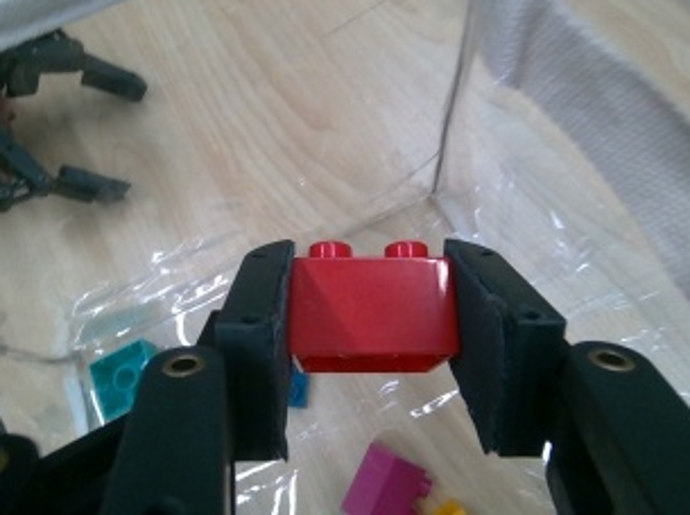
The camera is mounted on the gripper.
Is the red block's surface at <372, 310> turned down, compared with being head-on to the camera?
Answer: No
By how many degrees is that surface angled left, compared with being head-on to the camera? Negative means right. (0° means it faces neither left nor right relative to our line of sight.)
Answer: -5
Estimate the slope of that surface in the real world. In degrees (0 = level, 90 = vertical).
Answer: 8°
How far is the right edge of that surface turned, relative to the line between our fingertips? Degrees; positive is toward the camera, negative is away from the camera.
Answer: 0
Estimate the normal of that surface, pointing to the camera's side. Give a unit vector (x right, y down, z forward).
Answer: (0.04, -0.26, -0.96)
